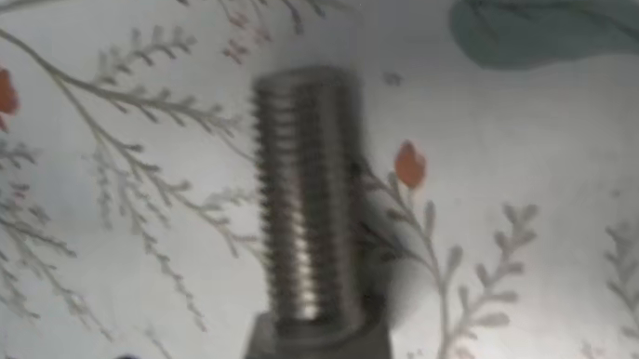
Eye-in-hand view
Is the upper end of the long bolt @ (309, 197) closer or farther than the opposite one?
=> Closer.
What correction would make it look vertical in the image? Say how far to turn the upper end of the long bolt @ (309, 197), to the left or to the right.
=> Turn it 3 degrees right.
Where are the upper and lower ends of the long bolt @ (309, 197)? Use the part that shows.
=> (302, 67) and (317, 338)
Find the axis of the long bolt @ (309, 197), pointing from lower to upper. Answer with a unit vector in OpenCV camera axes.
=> x=-0.07, y=-0.98, z=-0.18
